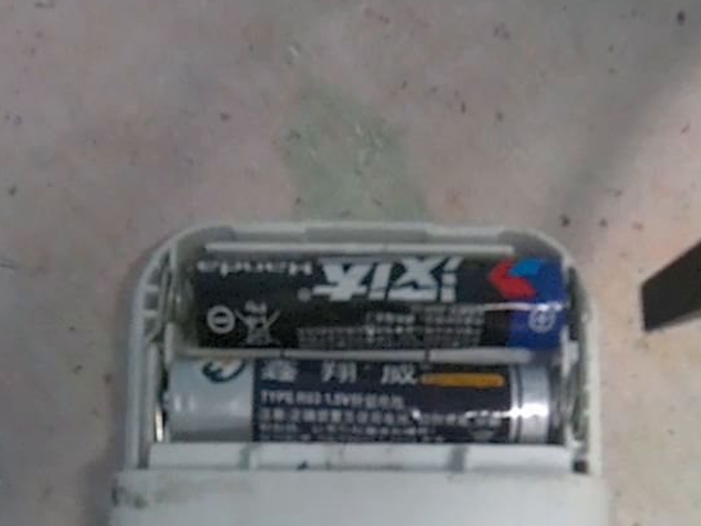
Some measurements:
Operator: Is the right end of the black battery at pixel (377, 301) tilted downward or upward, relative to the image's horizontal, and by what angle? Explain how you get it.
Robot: Ends: right (568, 308); left (188, 295)
Result: down by 2 degrees
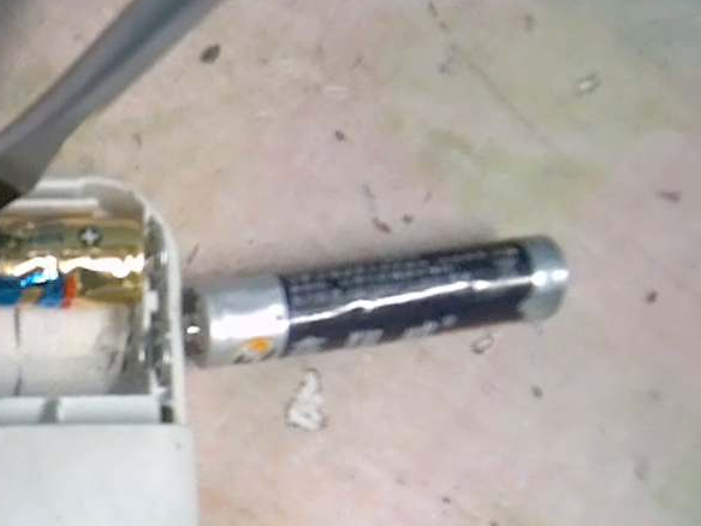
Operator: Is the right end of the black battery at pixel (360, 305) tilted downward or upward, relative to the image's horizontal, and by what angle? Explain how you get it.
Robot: Ends: right (568, 273); left (188, 332)
Result: up by 9 degrees
